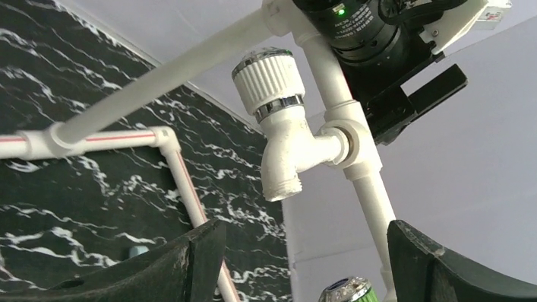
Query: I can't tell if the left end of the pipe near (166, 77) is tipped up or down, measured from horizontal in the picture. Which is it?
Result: Down.
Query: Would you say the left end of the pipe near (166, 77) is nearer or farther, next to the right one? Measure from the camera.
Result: Farther.
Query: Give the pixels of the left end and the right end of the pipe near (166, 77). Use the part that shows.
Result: (50, 142) and (267, 20)
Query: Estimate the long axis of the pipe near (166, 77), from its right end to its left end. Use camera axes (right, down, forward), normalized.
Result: x=-0.82, y=0.33, z=0.46
